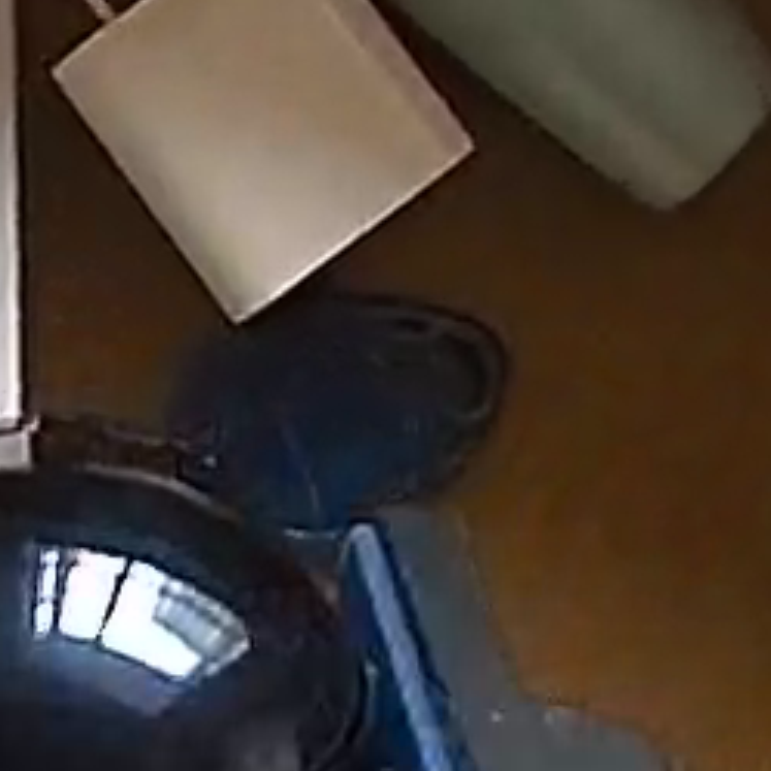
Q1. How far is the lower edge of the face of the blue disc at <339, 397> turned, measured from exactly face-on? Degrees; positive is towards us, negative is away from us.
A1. -6

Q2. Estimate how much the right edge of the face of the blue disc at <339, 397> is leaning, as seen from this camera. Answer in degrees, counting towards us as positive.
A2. -6

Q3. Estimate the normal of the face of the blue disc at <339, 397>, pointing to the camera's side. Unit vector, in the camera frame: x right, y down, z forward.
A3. (0.12, 0.09, -0.99)

